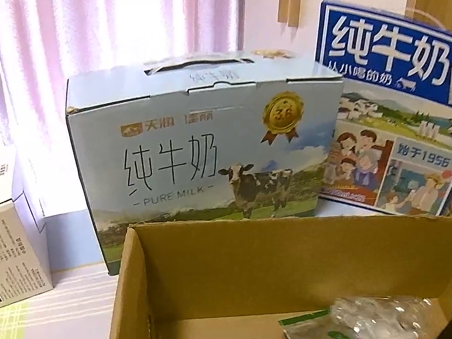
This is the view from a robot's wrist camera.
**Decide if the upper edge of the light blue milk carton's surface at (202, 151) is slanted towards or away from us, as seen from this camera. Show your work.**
Normal (right, down, forward): [0.37, 0.49, -0.78]
Result: towards us

